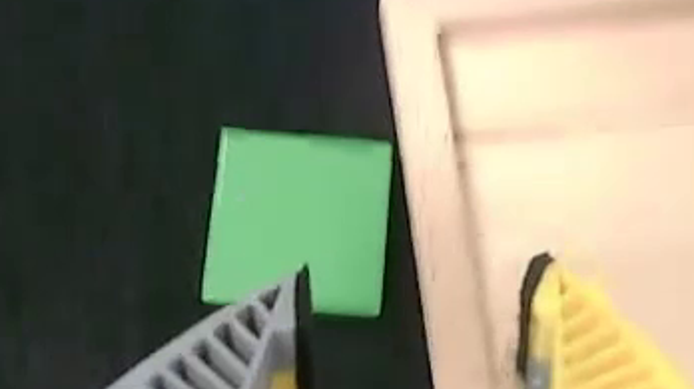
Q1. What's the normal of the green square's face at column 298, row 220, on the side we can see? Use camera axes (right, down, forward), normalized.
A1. x=0.02, y=-0.18, z=-0.98

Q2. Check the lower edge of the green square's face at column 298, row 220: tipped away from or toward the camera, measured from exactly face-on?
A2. Toward

